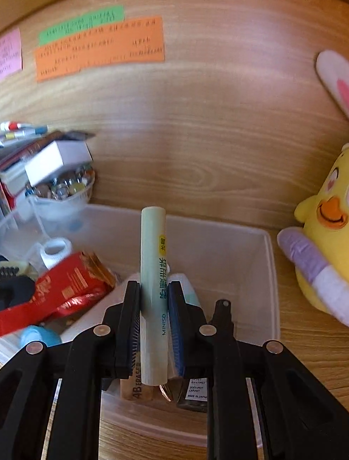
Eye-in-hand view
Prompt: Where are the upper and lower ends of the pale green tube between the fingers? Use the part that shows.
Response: (153, 206) and (154, 385)

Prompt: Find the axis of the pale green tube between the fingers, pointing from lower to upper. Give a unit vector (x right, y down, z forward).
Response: [-0.03, -0.96, 0.29]

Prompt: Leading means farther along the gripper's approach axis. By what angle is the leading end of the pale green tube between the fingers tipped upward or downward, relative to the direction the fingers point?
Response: Up by 59 degrees

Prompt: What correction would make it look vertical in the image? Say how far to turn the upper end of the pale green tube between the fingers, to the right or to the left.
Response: 0 degrees

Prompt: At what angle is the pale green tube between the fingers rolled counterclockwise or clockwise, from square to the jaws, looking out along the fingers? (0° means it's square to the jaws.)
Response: 0 degrees

